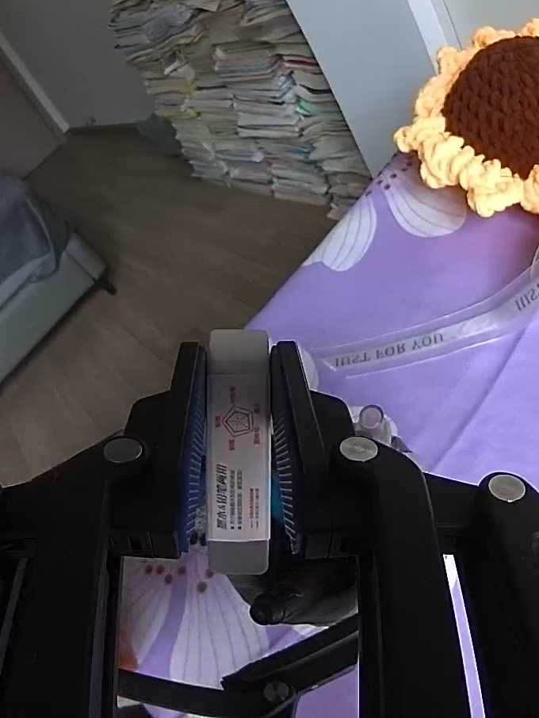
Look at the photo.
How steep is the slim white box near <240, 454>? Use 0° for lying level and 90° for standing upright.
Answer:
16°
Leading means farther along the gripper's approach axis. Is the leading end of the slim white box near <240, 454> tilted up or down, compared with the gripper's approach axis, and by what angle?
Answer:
up by 38°
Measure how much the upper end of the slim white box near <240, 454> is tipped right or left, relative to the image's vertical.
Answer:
left by 1°
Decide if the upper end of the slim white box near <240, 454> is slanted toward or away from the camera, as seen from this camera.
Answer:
away
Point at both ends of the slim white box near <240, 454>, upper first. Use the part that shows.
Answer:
<237, 330> and <242, 575>
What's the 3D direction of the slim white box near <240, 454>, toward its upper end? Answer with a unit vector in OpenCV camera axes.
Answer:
(-0.05, -0.93, 0.37)
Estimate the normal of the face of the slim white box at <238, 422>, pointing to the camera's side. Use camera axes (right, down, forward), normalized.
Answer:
(0.06, -0.40, -0.91)
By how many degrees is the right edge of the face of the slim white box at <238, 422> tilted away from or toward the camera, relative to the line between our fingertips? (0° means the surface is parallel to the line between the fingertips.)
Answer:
0°
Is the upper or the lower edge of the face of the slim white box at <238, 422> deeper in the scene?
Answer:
upper
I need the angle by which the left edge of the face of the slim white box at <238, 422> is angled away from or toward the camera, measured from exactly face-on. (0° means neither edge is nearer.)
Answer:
0°
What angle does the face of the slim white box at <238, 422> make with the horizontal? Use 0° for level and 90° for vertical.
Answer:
33°
